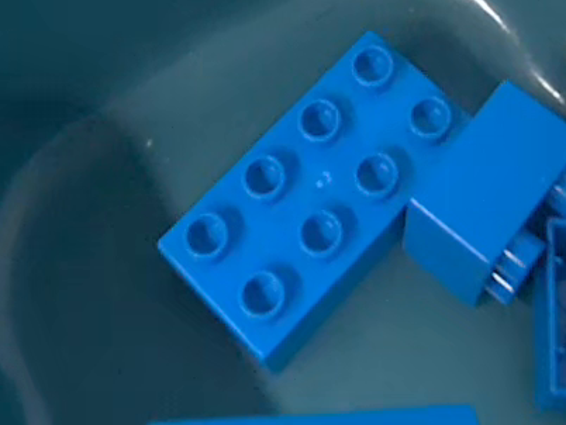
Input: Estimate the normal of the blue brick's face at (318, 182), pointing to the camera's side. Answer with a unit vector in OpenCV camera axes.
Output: (-0.10, -0.33, -0.94)
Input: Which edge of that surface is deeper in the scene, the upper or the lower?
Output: The upper edge.
